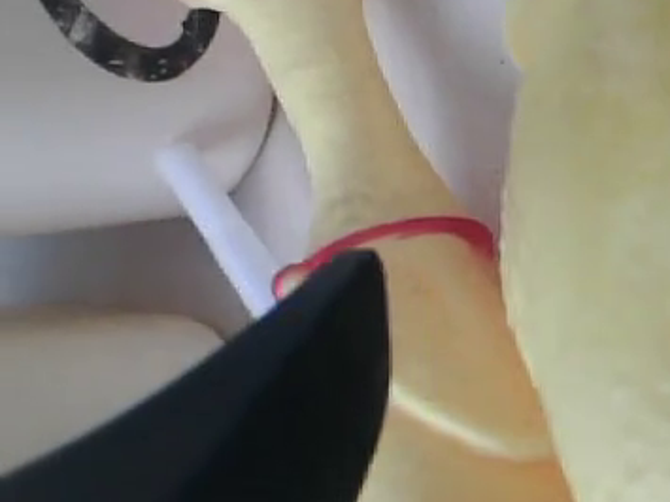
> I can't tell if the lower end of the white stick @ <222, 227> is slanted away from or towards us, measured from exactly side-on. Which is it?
Towards
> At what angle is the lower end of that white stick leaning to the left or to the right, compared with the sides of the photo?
33° right
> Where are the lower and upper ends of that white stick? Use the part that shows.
<273, 307> and <169, 146>
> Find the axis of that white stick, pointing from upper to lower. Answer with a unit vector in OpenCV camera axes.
[0.53, 0.77, -0.34]
